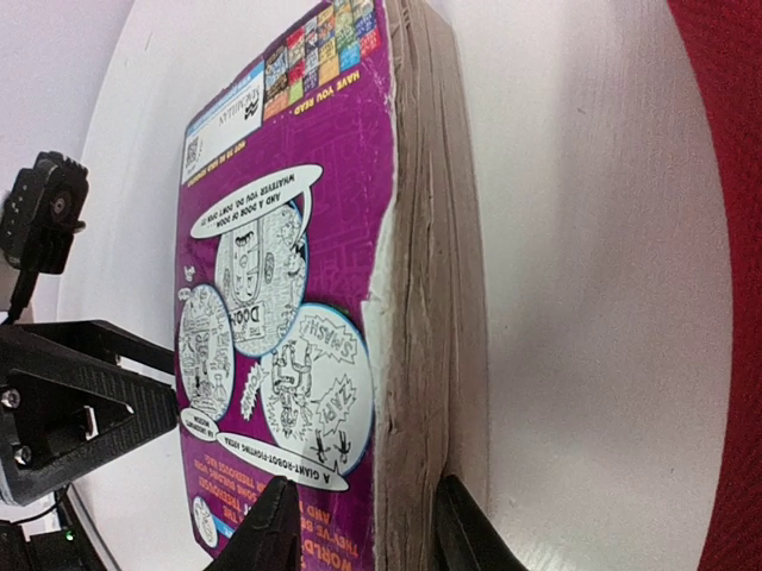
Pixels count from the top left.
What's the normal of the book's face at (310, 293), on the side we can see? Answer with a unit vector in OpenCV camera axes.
(-0.63, -0.07, -0.77)

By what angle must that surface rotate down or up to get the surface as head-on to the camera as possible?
Turn it down by 5 degrees

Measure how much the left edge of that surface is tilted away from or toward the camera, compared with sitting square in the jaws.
Away from the camera by 40 degrees

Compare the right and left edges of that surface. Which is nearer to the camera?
The right edge

